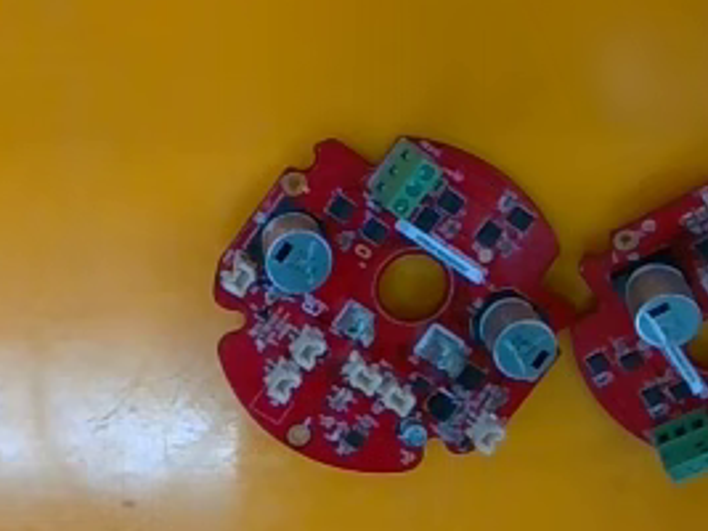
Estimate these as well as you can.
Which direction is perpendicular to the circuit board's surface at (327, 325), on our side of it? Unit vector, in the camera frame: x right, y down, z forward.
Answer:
(0.17, 0.35, -0.92)
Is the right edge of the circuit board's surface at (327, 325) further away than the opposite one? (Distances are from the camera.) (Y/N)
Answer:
Y
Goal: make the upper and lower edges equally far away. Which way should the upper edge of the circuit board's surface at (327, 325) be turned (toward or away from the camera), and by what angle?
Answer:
Turn it 24° away from the camera
